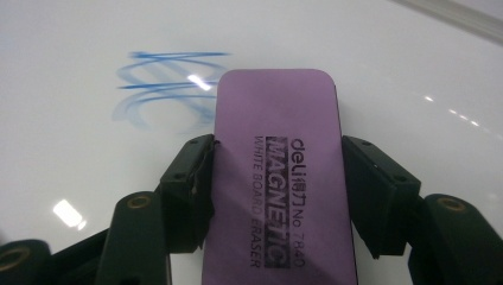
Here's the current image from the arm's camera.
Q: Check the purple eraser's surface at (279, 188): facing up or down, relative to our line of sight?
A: Up.
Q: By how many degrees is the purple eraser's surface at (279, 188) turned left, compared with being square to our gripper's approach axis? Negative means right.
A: 5
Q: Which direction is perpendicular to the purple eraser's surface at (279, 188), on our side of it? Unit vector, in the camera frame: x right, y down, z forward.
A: (-0.06, -0.31, -0.95)
